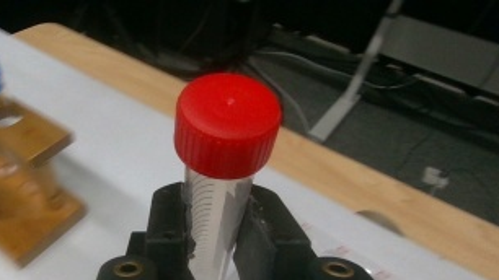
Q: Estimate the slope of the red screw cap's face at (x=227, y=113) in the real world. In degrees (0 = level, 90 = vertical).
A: 8 degrees
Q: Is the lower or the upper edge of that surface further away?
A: upper
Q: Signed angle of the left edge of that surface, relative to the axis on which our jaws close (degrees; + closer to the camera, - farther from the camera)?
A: 3
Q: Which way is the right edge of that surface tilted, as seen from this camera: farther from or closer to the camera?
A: farther
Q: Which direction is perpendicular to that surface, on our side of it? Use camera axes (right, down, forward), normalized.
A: x=0.21, y=-0.66, z=-0.72
